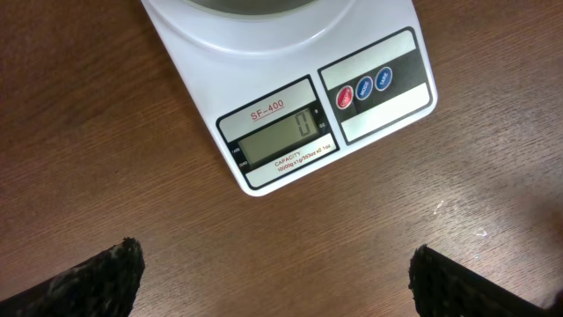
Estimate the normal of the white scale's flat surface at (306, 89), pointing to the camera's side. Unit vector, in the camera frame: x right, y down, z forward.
x=0.13, y=0.27, z=-0.95

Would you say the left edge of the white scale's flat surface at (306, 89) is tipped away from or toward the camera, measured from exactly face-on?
toward

